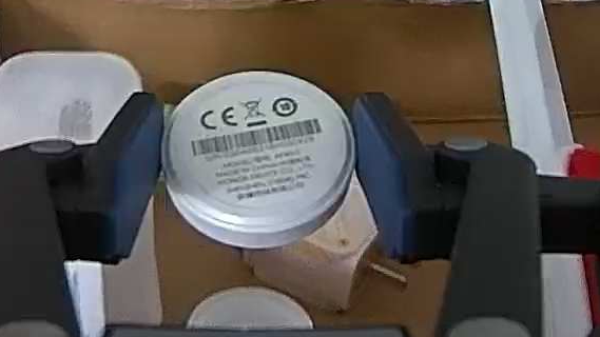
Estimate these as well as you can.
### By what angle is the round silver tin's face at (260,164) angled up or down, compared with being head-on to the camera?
34° up

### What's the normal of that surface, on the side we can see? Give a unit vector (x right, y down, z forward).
x=0.02, y=-0.55, z=-0.83

